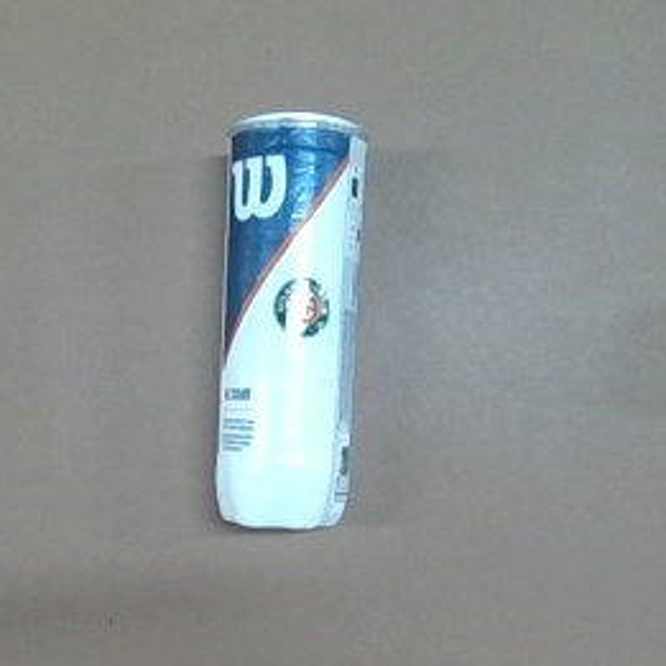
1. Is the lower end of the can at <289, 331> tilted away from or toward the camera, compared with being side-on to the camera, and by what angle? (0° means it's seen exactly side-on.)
Toward by 3 deg
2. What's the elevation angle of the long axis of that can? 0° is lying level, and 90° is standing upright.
2 deg
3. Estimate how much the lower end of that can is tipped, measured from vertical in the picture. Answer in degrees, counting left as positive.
2
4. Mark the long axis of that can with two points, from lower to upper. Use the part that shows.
<282, 528> and <297, 113>
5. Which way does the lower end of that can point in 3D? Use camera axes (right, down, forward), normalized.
x=-0.04, y=1.00, z=-0.05
